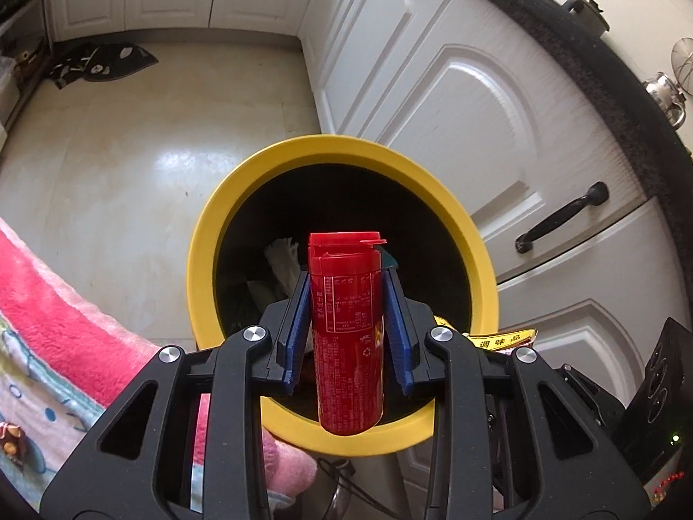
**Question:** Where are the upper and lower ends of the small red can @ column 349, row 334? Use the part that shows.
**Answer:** column 346, row 232 and column 352, row 435

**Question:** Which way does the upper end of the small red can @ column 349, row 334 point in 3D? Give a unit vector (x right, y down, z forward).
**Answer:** x=-0.03, y=-1.00, z=-0.09

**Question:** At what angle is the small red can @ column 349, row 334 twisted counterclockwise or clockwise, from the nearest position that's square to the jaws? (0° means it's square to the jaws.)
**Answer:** counterclockwise by 2°

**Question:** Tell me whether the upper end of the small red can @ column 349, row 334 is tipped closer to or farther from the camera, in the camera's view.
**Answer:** closer to the camera

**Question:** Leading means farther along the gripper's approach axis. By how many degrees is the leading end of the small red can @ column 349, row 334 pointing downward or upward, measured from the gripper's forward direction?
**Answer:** upward by 71°

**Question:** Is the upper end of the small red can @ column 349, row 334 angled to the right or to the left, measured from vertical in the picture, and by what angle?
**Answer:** to the left by 2°

